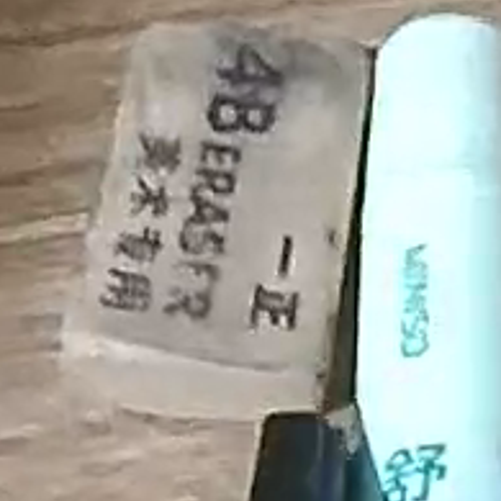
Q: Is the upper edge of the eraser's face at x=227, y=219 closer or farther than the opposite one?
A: Farther.
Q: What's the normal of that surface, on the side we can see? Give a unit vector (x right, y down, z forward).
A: (-0.02, -0.52, -0.86)
